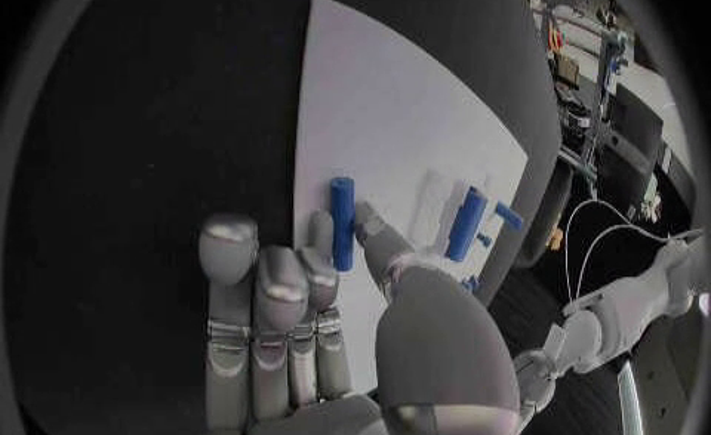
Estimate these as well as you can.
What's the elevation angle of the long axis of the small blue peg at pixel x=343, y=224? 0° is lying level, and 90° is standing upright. 0 deg
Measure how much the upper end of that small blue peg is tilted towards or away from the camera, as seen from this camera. Towards by 31 deg
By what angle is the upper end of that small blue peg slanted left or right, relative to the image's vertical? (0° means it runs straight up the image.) Left by 3 deg
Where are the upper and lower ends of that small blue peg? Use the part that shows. x=341, y=177 and x=345, y=271
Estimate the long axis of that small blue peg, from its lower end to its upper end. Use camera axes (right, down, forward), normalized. [-0.01, -0.88, -0.47]
